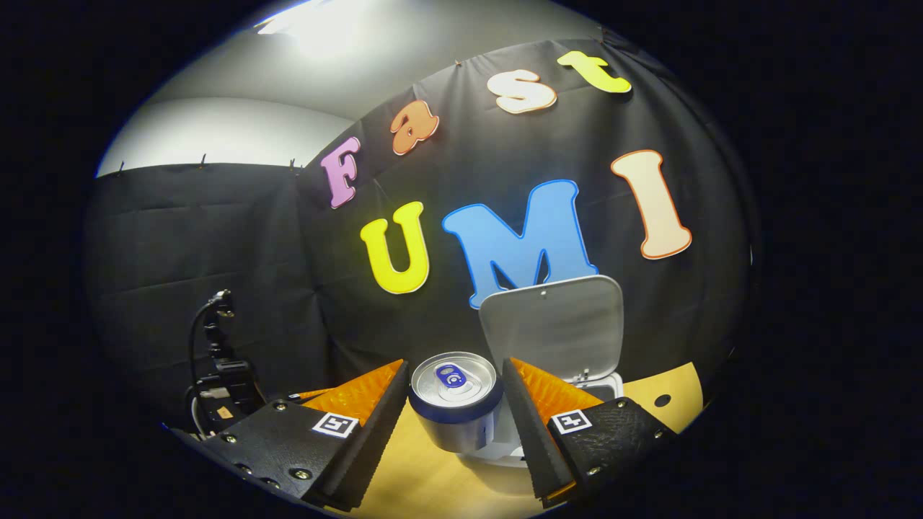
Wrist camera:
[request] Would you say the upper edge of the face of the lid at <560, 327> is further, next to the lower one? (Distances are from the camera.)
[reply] No.
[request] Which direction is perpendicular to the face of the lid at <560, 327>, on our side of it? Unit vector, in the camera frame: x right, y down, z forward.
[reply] x=-0.39, y=0.29, z=-0.88
